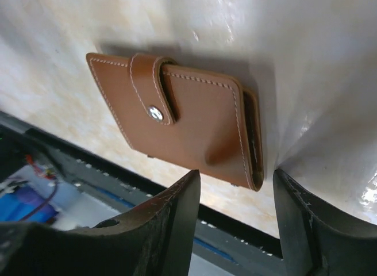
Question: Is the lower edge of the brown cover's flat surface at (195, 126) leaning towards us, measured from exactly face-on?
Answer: nope

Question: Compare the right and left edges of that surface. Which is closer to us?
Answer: right

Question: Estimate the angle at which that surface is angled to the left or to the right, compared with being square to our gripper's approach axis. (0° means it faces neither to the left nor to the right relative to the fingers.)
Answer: left by 26 deg

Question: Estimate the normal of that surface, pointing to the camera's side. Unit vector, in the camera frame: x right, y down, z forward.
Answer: x=-0.57, y=0.64, z=-0.52

